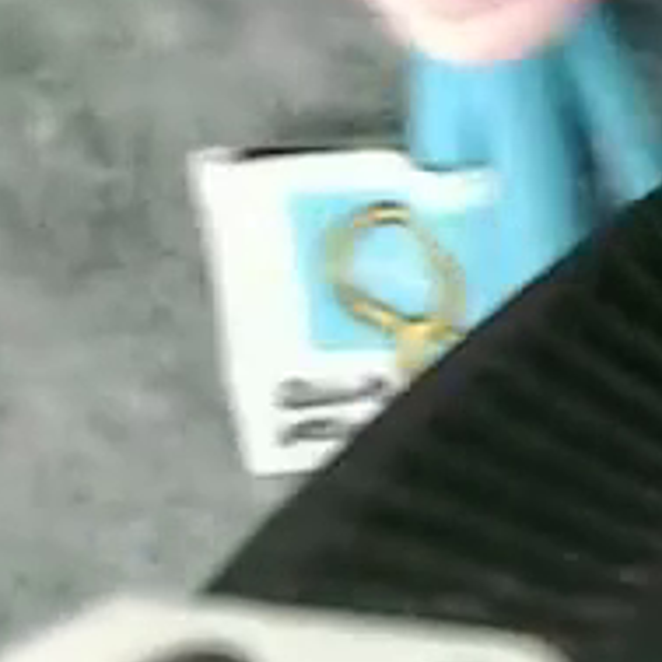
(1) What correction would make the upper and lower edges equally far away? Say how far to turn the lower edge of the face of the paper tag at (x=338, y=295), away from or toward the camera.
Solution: turn it 37 deg toward the camera
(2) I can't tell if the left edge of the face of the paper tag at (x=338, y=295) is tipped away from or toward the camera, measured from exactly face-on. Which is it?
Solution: away
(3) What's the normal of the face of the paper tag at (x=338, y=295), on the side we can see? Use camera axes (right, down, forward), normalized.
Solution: (-0.33, 0.58, -0.74)
